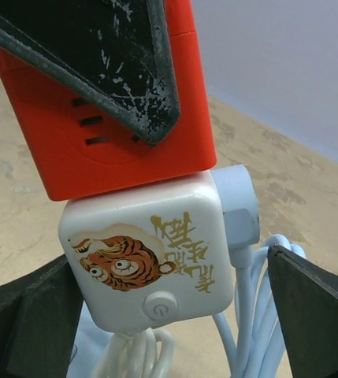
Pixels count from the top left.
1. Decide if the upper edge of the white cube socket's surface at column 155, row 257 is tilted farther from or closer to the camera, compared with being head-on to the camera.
Closer to the camera.
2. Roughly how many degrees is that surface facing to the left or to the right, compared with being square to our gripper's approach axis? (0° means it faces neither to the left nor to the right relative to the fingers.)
To the right by 5°.
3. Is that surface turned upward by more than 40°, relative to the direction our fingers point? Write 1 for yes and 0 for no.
0
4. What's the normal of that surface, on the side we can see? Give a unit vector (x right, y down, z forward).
[0.05, 0.38, -0.92]
